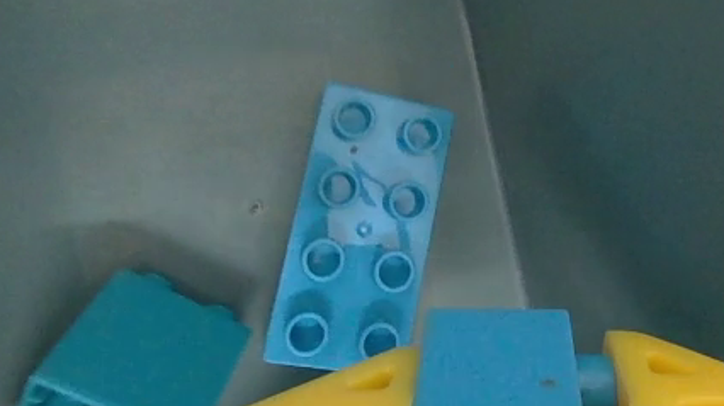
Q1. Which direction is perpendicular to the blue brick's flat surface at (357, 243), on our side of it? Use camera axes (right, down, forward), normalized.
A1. [0.10, -0.02, -0.99]

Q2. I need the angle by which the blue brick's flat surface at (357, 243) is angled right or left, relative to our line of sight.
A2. Right by 5 degrees

